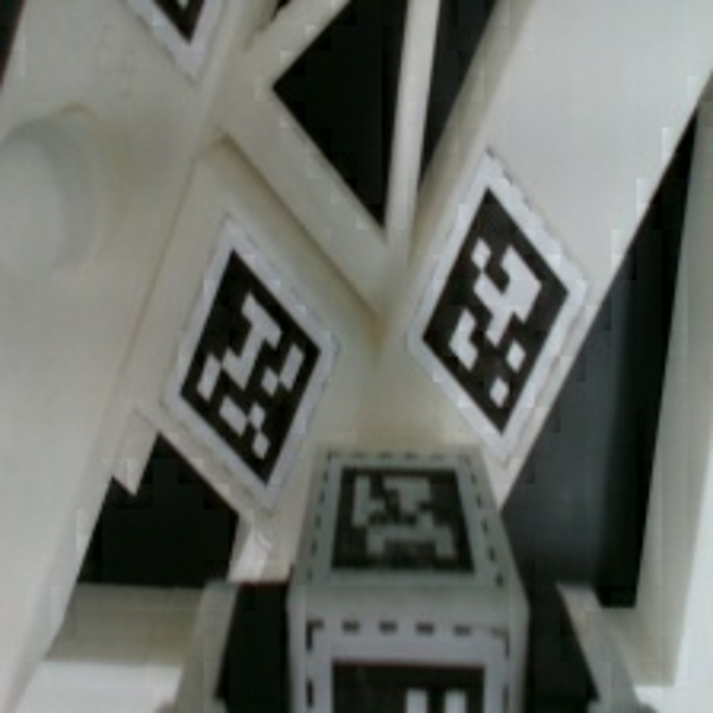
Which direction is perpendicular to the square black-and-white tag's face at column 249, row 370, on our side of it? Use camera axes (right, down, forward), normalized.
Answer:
[0.00, 0.30, -0.95]
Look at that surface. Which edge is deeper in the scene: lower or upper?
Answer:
the lower edge
